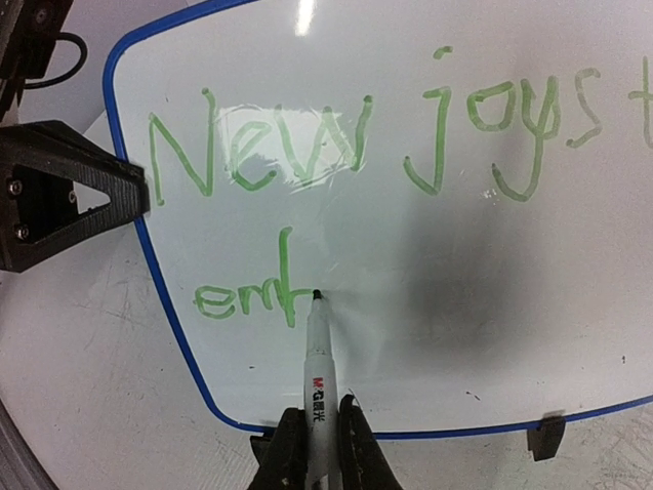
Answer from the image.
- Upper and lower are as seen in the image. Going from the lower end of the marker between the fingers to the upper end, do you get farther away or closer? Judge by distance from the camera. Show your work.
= Ends: upper (x=317, y=290); lower (x=324, y=489)
Axis, lower to upper (right, down, forward): x=-0.04, y=-0.43, z=0.90
Result: Farther away.
